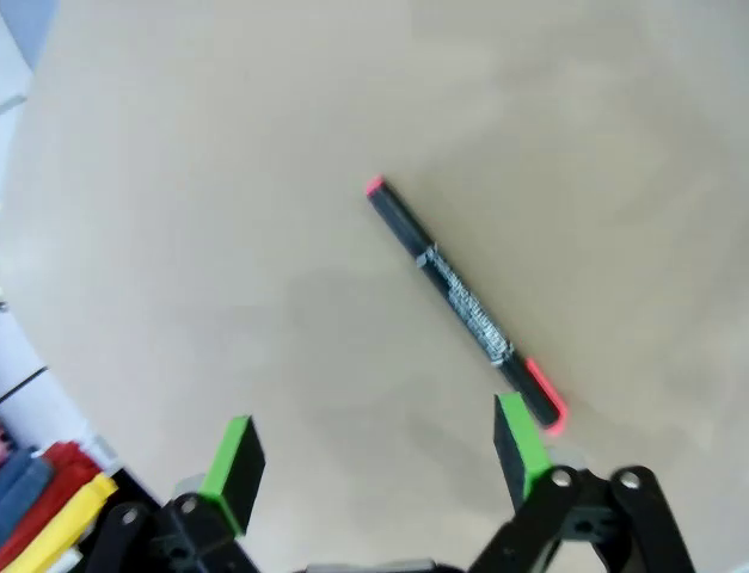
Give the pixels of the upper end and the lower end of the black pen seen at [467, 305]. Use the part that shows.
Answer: [367, 184] and [562, 430]
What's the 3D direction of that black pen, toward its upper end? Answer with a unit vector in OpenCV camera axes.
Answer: [-0.64, -0.75, -0.13]
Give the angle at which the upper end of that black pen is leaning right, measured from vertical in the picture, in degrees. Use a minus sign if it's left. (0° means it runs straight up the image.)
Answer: -38
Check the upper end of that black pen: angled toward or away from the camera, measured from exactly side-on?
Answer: Toward
